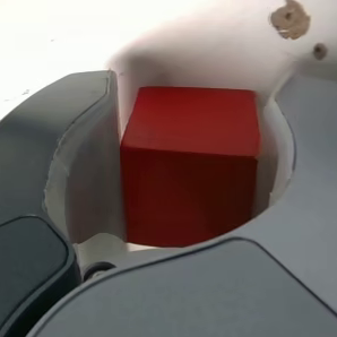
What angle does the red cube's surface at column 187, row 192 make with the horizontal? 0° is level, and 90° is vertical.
6 degrees

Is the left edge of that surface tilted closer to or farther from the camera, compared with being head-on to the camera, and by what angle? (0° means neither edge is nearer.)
farther from the camera by 7 degrees

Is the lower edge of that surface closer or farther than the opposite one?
farther

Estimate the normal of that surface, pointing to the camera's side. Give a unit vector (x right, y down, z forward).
[-0.13, 0.52, -0.84]

